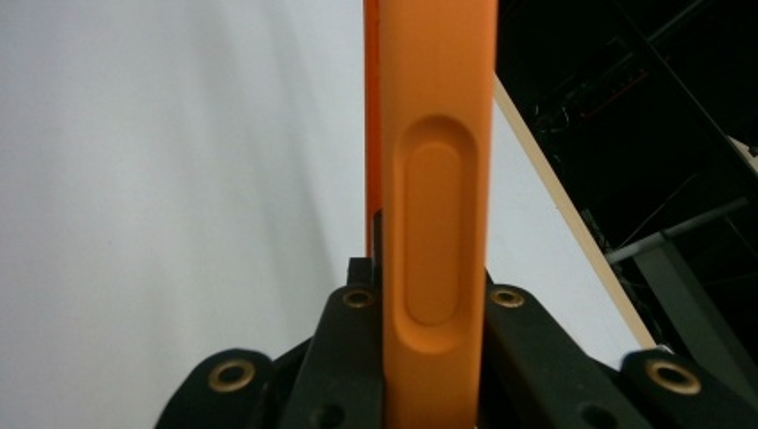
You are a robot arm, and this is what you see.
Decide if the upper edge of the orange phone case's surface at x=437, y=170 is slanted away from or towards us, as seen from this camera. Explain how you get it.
Normal (right, down, forward): [-0.01, 0.30, -0.96]
Result: towards us
